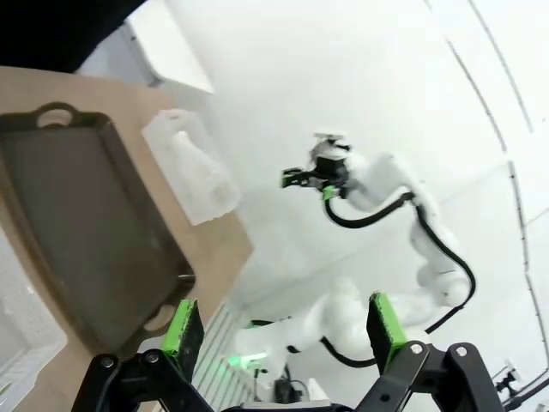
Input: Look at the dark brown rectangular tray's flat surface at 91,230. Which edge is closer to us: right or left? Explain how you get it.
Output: Normal (right, down, forward): [0.86, -0.45, -0.25]
Result: The left edge.
